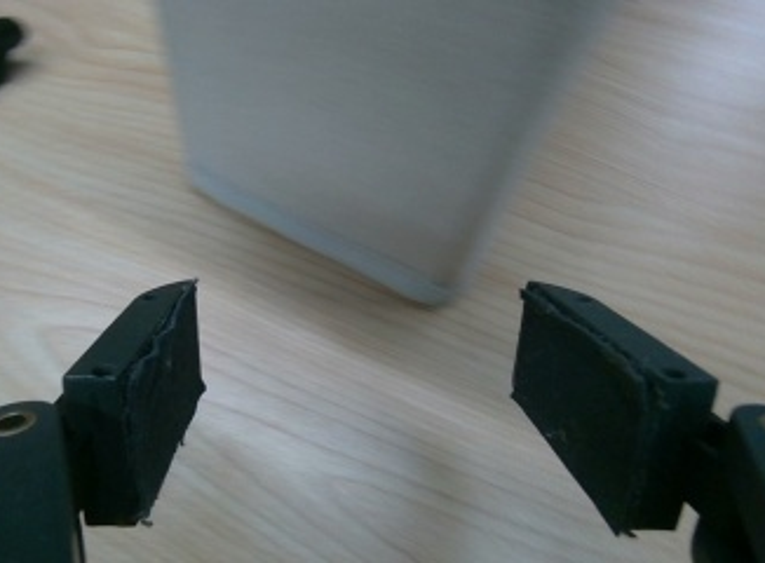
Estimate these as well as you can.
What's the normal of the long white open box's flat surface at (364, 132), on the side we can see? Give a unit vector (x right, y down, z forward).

[-0.41, 0.68, -0.61]

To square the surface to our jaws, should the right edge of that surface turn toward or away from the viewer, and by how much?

Turn it away from the viewer by 29 degrees.

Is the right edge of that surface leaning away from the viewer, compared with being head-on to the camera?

Nope.

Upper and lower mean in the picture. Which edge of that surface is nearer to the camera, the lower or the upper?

The upper edge.

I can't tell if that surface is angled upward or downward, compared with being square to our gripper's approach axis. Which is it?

Downward.

